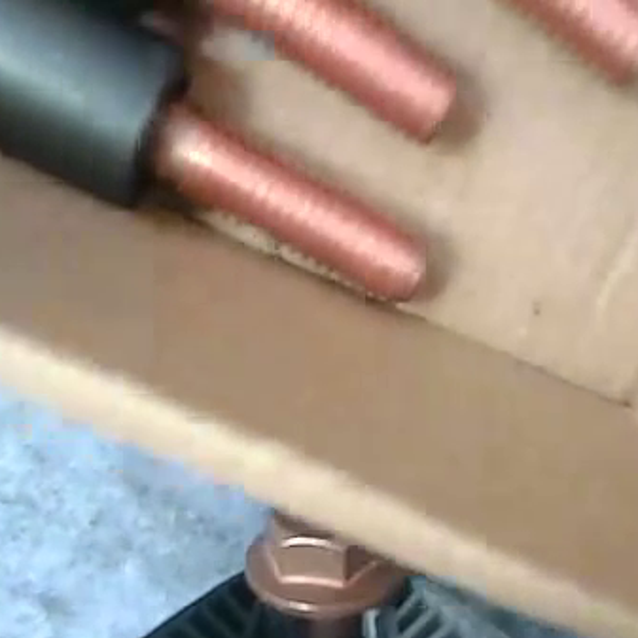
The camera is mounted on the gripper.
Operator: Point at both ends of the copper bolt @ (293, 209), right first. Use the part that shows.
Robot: (424, 279) and (153, 134)
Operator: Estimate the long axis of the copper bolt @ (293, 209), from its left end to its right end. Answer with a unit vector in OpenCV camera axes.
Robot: x=0.89, y=0.45, z=0.09
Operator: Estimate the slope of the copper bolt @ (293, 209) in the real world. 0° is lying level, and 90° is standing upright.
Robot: 4 deg
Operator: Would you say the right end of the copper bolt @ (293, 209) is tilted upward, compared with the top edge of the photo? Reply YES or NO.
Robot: NO
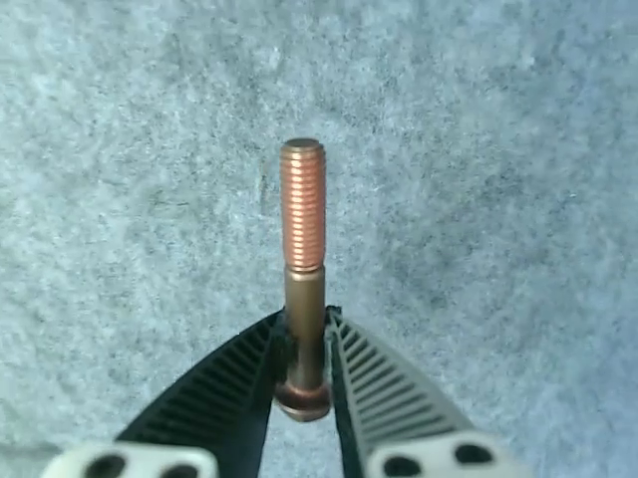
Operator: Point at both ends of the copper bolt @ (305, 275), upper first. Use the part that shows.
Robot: (302, 138) and (308, 420)
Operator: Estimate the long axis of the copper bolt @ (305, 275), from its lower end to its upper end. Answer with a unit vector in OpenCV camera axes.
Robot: x=-0.01, y=-0.94, z=-0.35
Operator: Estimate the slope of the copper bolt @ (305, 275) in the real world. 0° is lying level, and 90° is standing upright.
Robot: 5 deg
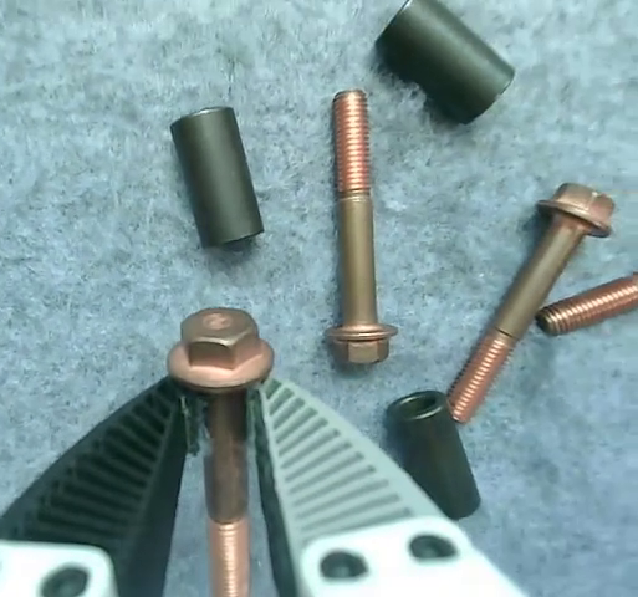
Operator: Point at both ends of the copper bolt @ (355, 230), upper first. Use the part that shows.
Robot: (350, 90) and (360, 362)
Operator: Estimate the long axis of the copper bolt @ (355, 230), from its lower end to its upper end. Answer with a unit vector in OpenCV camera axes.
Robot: x=-0.04, y=-1.00, z=-0.04
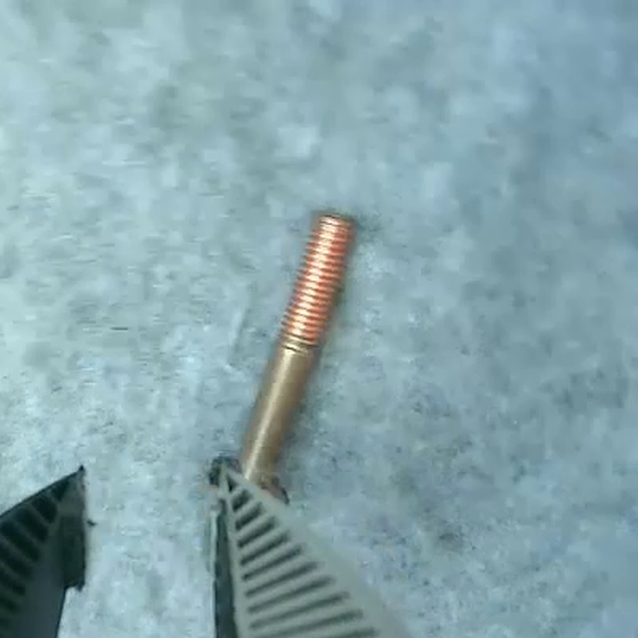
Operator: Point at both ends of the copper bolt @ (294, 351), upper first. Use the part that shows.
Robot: (339, 214) and (251, 482)
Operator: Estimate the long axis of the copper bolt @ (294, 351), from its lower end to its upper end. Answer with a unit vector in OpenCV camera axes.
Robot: x=0.29, y=-0.93, z=-0.22
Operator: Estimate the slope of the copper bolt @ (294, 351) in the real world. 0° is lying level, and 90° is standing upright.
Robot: 4 deg
